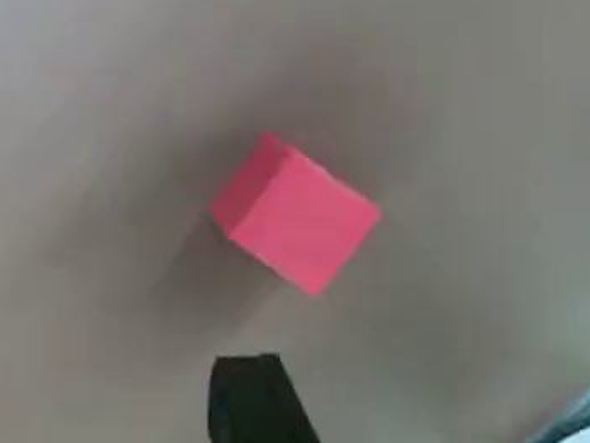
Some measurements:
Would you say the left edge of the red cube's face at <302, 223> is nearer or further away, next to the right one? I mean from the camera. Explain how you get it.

Normal (right, down, forward): [0.30, 0.30, -0.91]
Result: nearer

